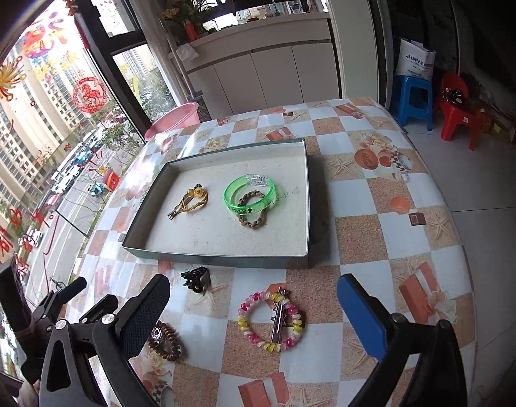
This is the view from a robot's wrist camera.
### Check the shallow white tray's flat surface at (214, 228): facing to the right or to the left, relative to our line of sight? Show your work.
Normal (right, down, forward): x=-0.26, y=-0.62, z=-0.74
Result: left

